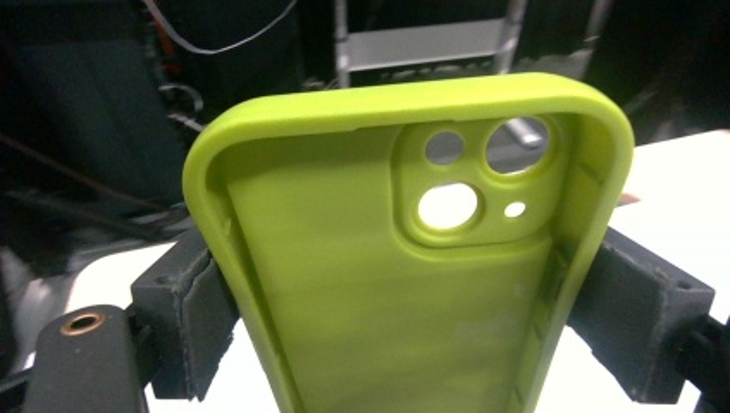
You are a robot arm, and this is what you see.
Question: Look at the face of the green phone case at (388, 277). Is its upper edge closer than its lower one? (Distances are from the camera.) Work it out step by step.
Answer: Normal (right, down, forward): x=0.03, y=0.51, z=-0.86
Result: Yes

